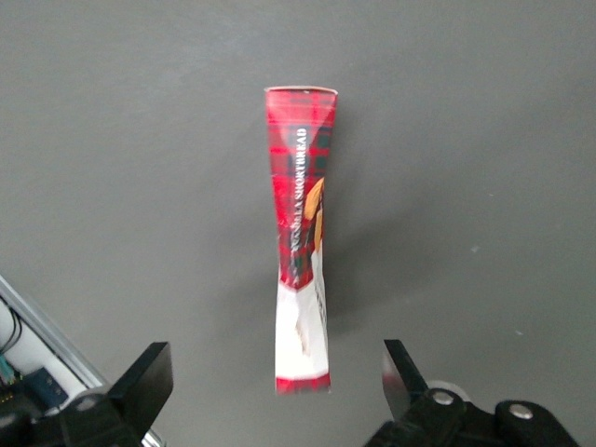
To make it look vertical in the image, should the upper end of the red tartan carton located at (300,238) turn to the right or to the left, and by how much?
turn it 1° to the right
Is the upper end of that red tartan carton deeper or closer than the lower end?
closer
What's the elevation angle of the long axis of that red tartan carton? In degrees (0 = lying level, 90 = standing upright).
1°
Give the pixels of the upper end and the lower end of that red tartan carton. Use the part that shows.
(297,86) and (302,393)
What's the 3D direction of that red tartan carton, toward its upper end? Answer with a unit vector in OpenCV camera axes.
x=-0.02, y=-0.97, z=-0.26
